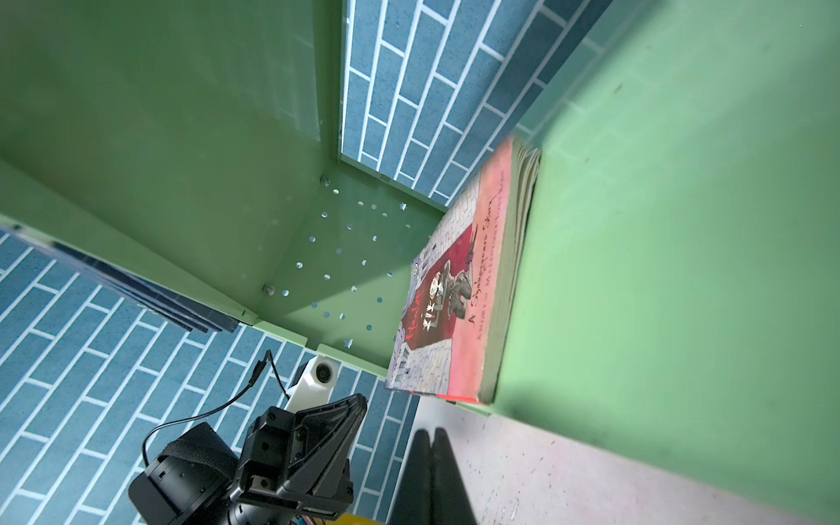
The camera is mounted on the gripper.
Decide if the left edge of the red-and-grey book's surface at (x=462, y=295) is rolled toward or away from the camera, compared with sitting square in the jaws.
Away from the camera.
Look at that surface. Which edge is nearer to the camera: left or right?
The right edge.
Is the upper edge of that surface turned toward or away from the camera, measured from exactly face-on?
Away from the camera.
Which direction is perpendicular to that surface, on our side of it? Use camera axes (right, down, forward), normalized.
[-0.93, -0.32, -0.18]
